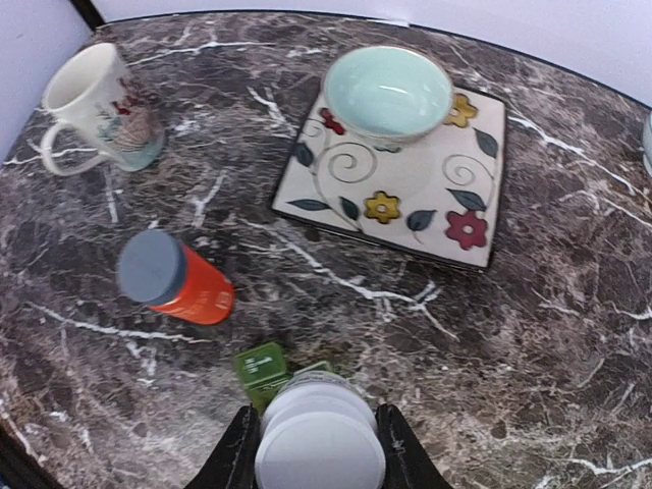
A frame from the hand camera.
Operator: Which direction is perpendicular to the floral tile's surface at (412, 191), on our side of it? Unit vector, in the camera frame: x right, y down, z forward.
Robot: [-0.10, -0.35, -0.93]
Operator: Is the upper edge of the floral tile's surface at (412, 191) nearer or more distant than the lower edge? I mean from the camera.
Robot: more distant
